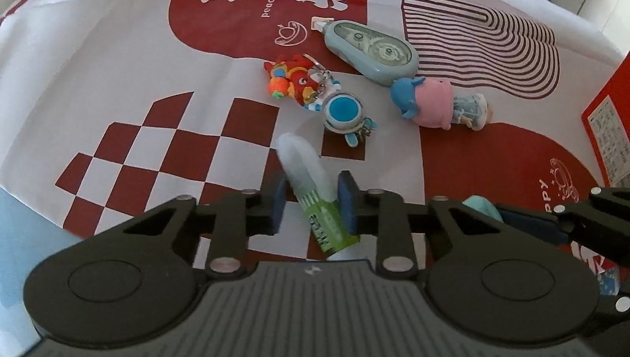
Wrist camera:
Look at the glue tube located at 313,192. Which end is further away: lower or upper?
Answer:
Upper
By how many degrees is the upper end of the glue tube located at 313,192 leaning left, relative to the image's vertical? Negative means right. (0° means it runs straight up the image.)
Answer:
24
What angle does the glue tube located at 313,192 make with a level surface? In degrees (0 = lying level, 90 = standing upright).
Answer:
9 degrees
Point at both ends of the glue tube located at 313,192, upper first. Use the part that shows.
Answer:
287,132 and 340,251
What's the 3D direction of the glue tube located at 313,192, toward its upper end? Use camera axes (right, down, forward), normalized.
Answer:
x=-0.40, y=-0.89, z=0.20
